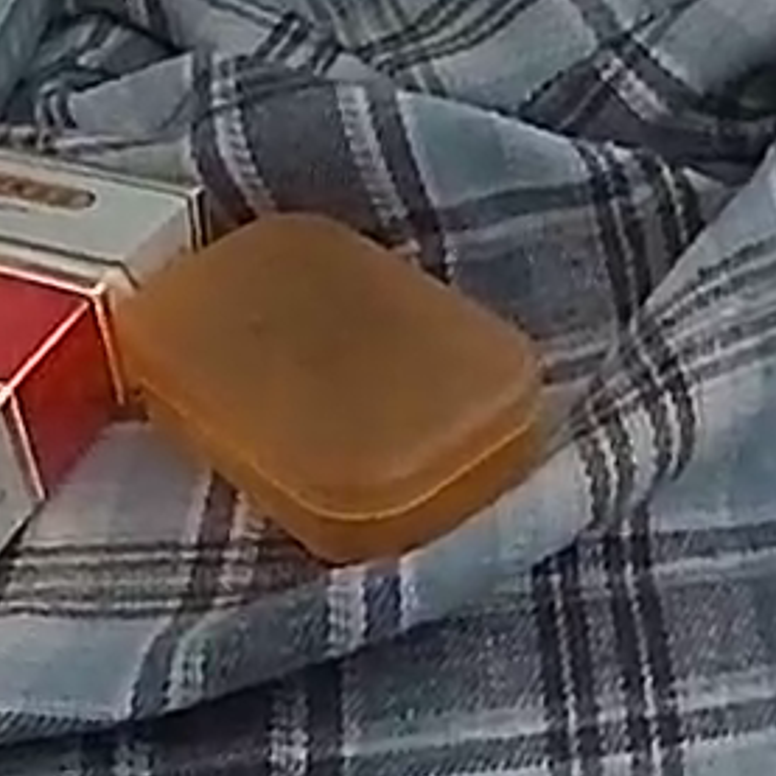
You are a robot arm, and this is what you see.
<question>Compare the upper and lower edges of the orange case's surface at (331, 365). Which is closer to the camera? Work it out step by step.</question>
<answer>Normal (right, down, forward): [-0.10, -0.71, -0.70]
Result: Lower</answer>
